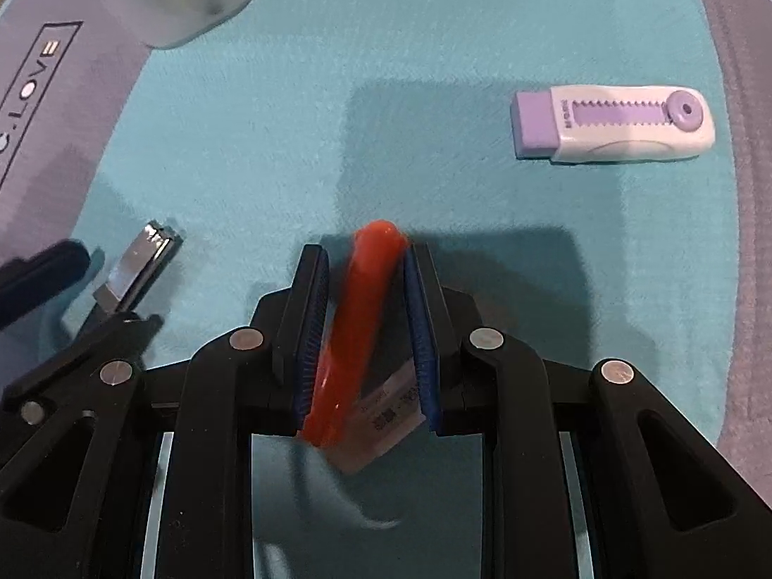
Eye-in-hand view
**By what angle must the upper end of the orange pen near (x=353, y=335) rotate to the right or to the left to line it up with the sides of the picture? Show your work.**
Ends: upper (x=386, y=221); lower (x=317, y=446)
Result: Turn it to the left by 17 deg.

